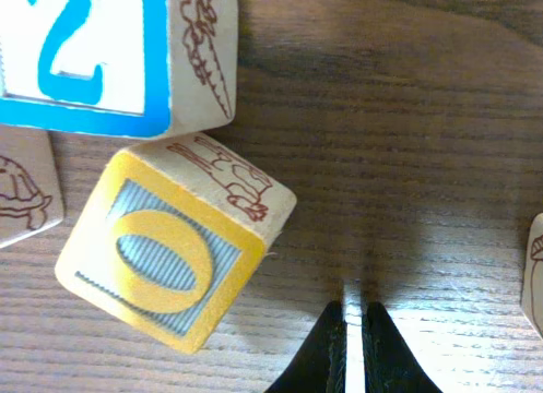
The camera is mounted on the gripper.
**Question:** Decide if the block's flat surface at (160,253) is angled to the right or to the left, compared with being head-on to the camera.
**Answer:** left

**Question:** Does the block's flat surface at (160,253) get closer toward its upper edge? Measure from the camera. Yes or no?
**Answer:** yes

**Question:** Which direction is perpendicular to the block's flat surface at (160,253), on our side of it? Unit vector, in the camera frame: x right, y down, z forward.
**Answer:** x=-0.23, y=0.27, z=-0.94

